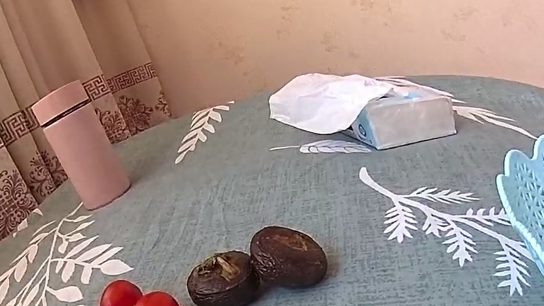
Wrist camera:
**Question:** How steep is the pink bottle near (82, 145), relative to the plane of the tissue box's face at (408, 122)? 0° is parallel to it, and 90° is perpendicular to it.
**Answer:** 4 deg.

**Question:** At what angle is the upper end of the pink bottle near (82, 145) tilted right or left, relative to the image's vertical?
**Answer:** Left by 26 deg.

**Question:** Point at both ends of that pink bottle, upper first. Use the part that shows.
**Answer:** (55, 90) and (110, 201)

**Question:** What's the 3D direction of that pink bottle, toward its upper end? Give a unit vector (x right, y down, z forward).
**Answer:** (-0.23, -0.92, -0.32)

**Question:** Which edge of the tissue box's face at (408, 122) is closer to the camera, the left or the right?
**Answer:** Left.

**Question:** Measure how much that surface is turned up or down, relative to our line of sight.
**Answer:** Down by 11 deg.

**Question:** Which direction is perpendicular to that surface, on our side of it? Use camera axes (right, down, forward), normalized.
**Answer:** (0.24, 0.21, -0.95)

